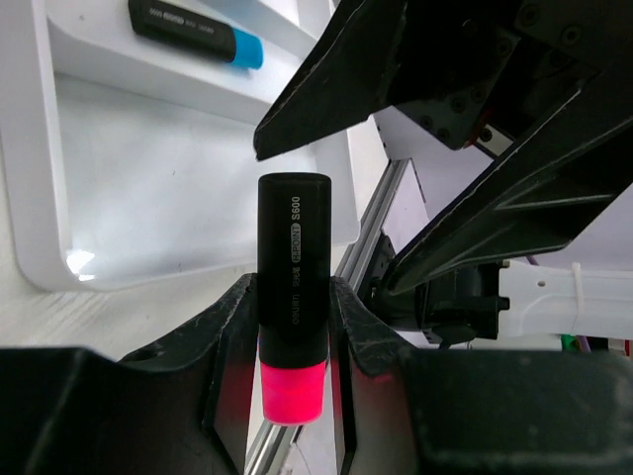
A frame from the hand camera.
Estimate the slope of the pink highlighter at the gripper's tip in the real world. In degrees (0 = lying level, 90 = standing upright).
15°
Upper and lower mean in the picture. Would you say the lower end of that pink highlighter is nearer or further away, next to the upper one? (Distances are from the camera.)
Further away
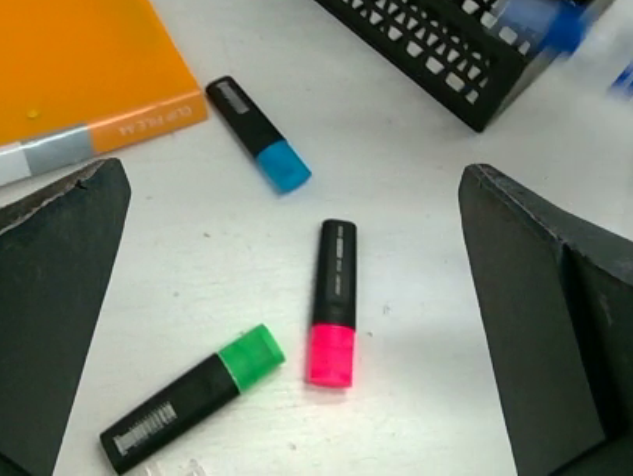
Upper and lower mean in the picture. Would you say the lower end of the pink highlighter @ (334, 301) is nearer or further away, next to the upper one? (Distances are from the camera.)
Nearer
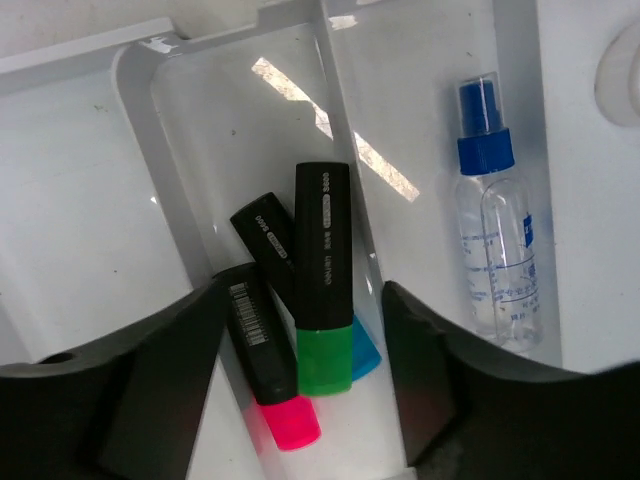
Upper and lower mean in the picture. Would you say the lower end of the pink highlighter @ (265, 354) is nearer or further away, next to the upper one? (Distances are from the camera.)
Further away
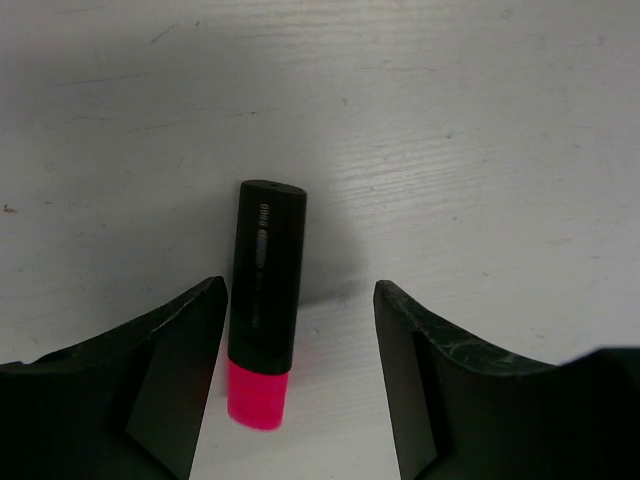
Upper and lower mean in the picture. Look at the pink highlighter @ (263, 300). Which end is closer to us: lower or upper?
Upper
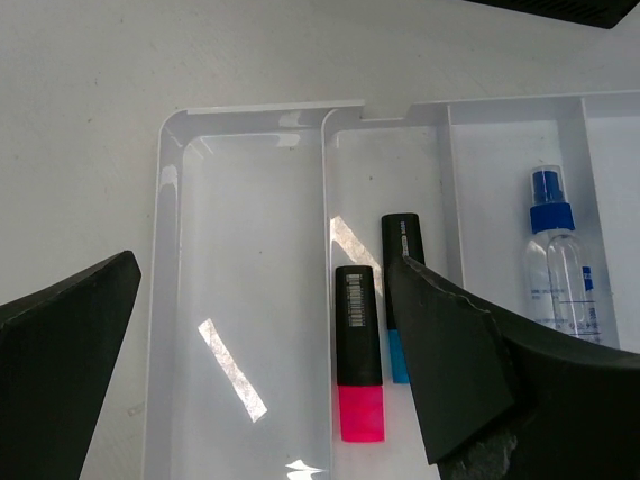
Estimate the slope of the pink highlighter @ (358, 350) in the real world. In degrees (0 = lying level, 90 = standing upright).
4°
